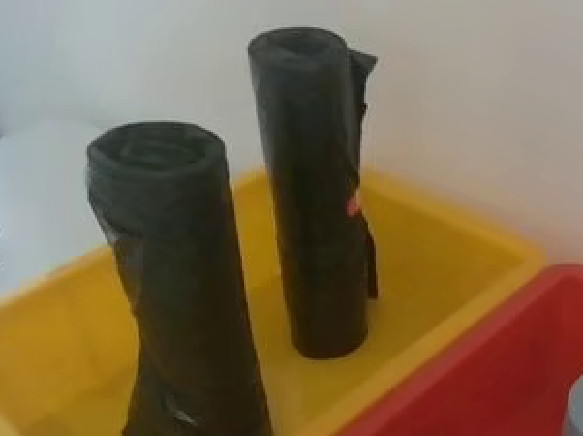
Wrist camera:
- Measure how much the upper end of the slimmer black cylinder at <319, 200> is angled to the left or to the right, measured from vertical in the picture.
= 5 degrees left
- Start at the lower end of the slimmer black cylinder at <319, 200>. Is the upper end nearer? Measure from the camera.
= Yes
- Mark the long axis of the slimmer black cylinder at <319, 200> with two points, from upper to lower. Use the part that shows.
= <304, 28> and <333, 357>
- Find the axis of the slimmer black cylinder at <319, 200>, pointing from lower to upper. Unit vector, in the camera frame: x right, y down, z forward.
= x=-0.09, y=-0.85, z=-0.52
